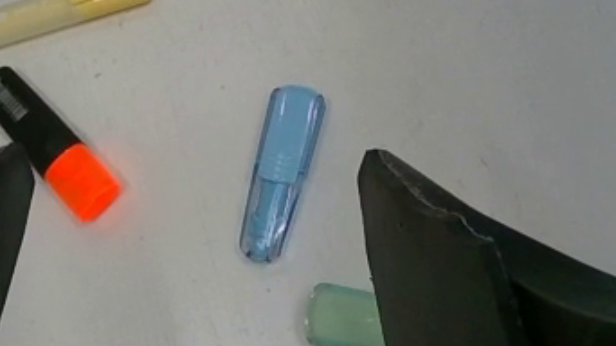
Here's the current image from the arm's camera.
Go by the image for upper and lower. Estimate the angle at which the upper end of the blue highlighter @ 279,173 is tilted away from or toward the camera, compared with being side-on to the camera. away from the camera by 11°
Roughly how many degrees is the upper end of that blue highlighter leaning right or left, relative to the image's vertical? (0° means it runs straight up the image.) right by 15°
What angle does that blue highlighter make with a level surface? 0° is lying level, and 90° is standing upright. 3°
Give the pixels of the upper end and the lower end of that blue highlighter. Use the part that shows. 302,86 and 255,262
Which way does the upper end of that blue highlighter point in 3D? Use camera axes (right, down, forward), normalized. (0.25, -0.95, 0.20)
